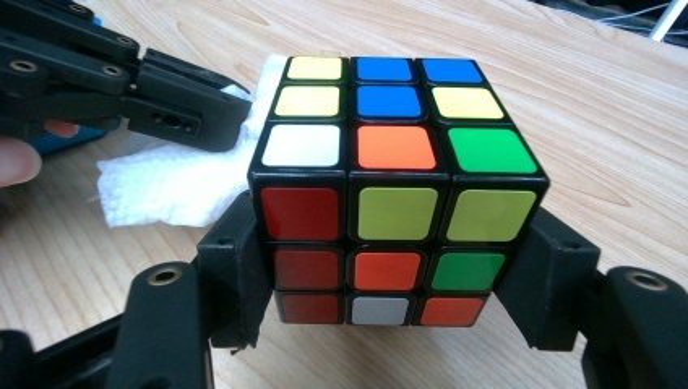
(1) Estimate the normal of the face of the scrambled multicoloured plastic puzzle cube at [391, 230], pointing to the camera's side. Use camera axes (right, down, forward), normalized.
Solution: (0.00, 0.64, -0.77)
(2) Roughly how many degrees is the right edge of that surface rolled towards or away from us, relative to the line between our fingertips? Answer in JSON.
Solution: {"direction": "none", "degrees": 0}
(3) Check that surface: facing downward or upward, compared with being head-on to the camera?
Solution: down
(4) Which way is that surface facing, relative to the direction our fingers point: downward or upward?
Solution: down
